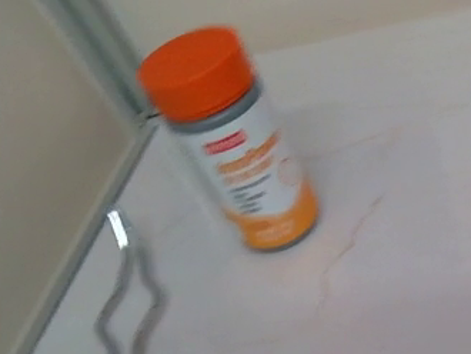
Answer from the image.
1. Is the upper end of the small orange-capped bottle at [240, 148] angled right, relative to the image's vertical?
No
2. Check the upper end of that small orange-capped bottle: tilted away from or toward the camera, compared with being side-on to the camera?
Toward
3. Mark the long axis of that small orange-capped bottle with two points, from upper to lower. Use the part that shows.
[176, 37] and [295, 243]
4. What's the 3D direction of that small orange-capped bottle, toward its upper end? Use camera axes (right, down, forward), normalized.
[-0.45, -0.76, -0.47]
